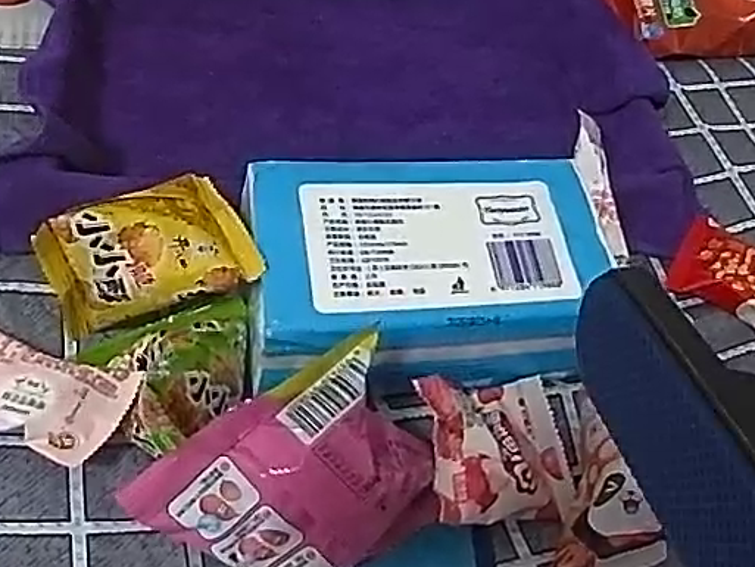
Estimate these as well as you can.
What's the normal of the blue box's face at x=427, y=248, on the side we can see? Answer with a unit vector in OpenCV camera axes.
x=0.21, y=-0.55, z=-0.81

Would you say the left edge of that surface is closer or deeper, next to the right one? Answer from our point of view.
closer

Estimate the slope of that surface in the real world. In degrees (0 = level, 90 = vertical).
4°

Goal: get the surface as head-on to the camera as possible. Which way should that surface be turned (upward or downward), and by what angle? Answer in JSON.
{"turn": "down", "degrees": 37}

